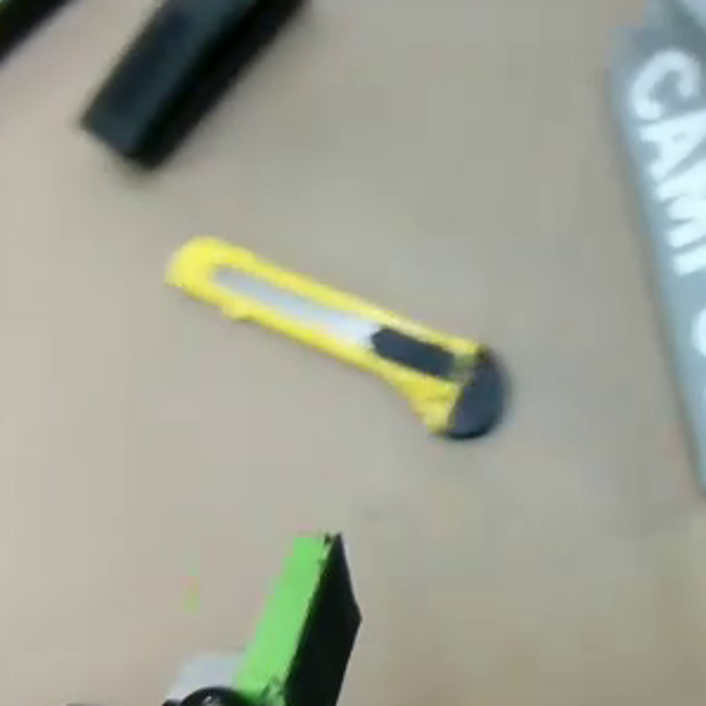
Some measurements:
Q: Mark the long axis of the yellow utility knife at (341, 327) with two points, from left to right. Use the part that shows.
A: (176, 248) and (506, 404)
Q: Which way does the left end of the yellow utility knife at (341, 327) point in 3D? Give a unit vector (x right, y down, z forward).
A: x=-0.87, y=-0.41, z=0.27
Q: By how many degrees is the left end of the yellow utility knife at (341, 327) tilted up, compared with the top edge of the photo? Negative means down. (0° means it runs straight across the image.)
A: 25
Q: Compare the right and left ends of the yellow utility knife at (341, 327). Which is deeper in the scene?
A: left
